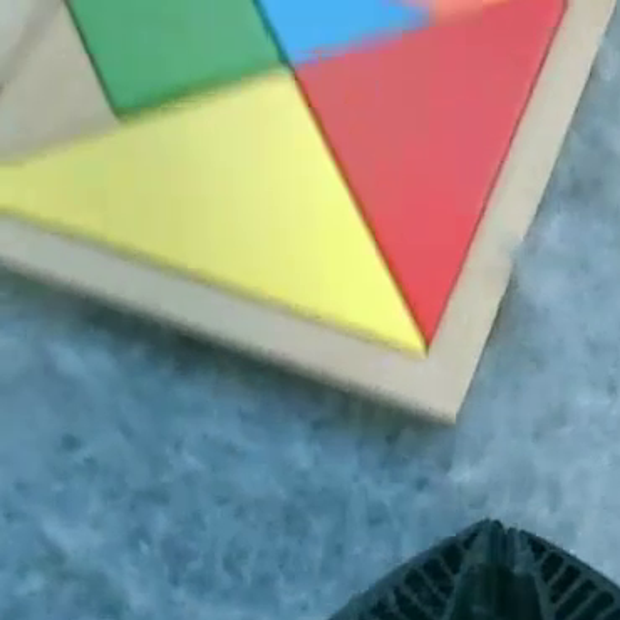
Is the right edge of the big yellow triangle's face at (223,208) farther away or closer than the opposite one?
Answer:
Closer.
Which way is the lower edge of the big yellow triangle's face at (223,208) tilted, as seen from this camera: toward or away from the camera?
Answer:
Toward.
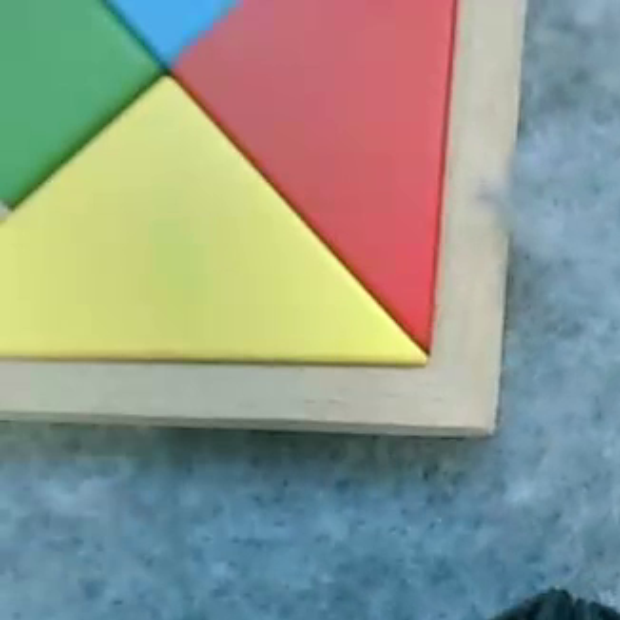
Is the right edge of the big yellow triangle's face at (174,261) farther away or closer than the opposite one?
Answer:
Closer.
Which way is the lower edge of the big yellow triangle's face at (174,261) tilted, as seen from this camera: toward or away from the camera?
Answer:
Toward.
